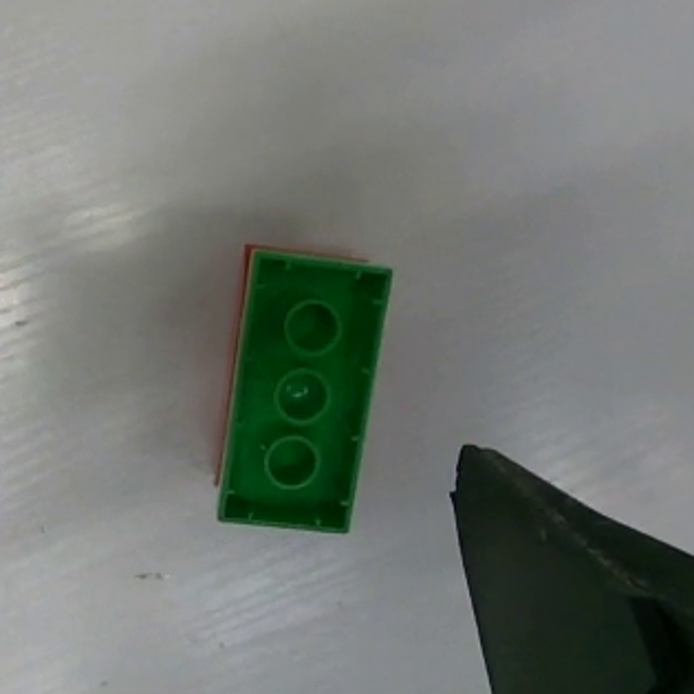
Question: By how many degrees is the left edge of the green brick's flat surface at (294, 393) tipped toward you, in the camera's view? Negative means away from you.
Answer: 6

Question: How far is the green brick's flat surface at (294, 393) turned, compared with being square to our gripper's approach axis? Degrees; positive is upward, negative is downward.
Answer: 40

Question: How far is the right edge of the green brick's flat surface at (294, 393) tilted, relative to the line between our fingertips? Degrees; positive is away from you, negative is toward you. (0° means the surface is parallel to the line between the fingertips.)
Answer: 3

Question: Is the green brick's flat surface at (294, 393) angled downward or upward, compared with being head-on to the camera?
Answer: downward

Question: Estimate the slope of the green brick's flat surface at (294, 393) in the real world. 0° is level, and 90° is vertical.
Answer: 2 degrees

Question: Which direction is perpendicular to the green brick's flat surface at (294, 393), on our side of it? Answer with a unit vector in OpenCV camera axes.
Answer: x=0.16, y=0.16, z=-0.97

